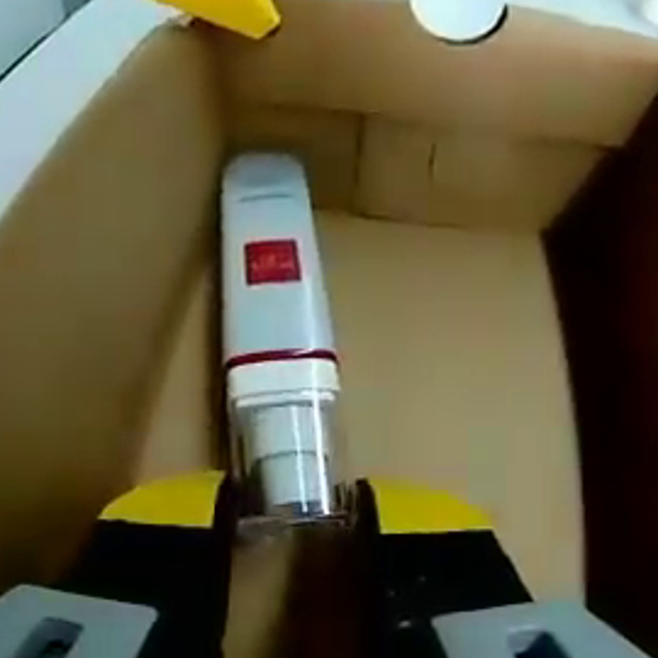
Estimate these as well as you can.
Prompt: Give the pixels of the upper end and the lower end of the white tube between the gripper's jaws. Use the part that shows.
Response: column 258, row 153 and column 294, row 522

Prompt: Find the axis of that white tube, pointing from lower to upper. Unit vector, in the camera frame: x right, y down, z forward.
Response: x=-0.14, y=-0.85, z=0.50

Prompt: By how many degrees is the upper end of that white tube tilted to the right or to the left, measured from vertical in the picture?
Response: Left by 6 degrees

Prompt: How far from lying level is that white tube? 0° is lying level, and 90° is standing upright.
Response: 3 degrees

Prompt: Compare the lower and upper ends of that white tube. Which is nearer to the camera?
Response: Lower

